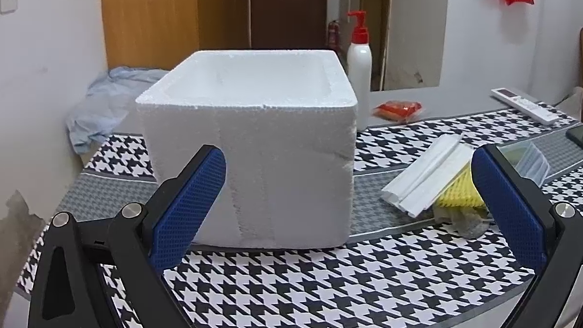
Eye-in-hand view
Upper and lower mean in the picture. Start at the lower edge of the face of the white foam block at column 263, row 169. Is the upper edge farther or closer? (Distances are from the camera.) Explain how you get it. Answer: Normal (right, down, forward): x=-0.01, y=0.58, z=-0.82
Result: closer
